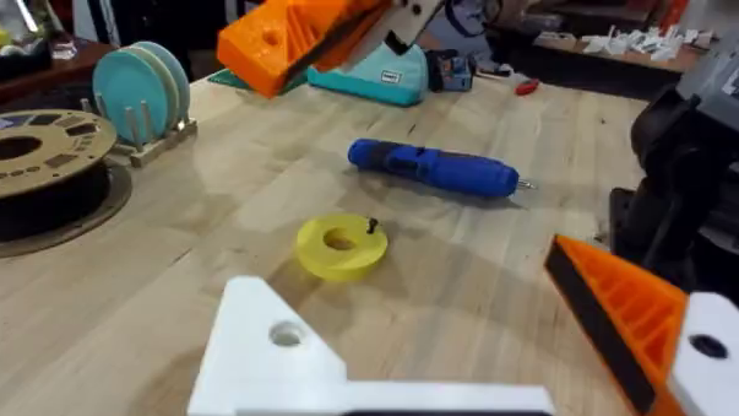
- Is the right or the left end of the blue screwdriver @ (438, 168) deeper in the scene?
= left
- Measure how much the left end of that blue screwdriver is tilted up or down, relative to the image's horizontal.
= up by 12°
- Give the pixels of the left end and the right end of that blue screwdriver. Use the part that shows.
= (349, 150) and (533, 188)
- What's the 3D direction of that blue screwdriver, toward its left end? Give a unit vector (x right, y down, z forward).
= (-0.93, -0.23, 0.30)
